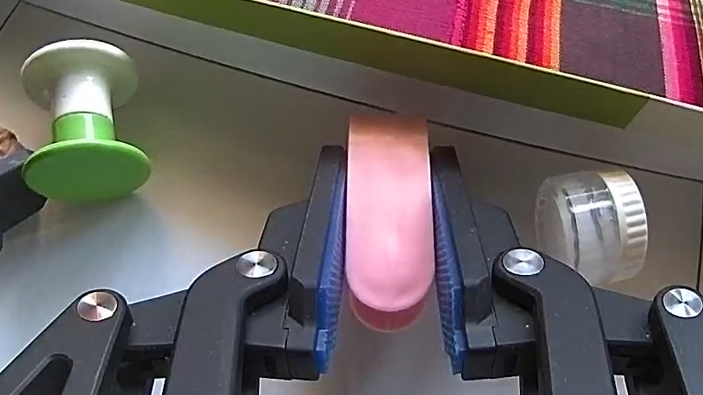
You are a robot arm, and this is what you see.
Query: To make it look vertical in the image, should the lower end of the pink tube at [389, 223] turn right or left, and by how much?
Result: turn it left by 1 degree
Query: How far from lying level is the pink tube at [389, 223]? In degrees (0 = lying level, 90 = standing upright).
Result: 3 degrees
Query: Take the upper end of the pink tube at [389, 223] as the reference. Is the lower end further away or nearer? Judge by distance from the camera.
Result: nearer
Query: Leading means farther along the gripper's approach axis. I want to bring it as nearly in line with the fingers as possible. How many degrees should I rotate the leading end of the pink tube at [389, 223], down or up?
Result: turn it down by 37 degrees
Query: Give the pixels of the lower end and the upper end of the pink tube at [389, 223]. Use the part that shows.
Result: [391, 330] and [386, 115]
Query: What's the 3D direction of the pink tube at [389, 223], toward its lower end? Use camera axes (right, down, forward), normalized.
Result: x=-0.01, y=0.94, z=-0.34
